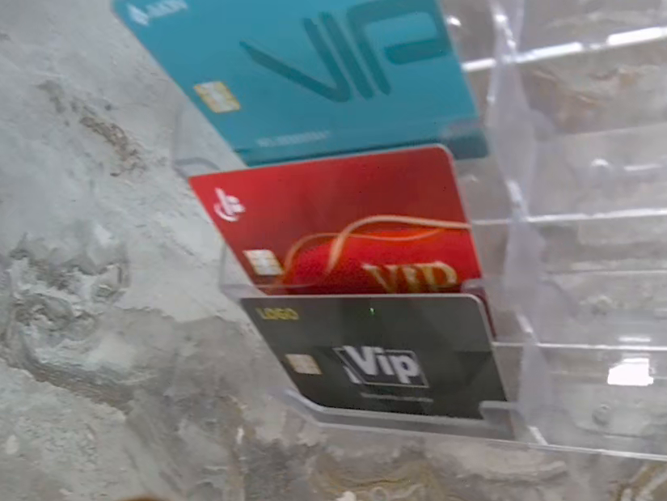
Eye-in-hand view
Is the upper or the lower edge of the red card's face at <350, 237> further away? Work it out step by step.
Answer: Normal (right, down, forward): [-0.48, 0.57, -0.67]
Result: Lower
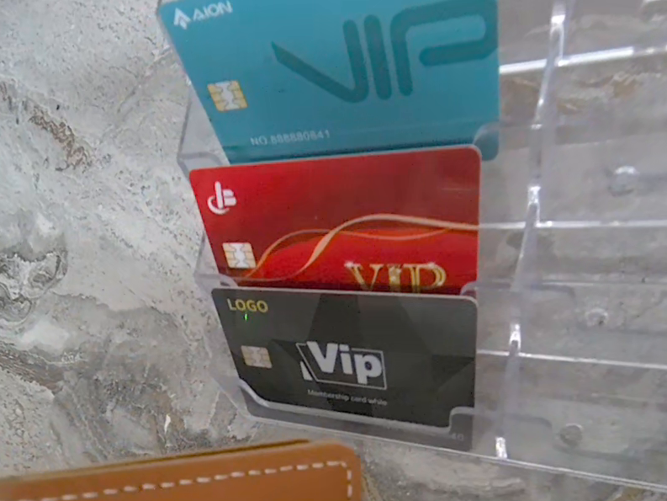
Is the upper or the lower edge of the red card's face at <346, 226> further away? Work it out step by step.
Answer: Normal (right, down, forward): [-0.36, 0.50, -0.79]
Result: Lower
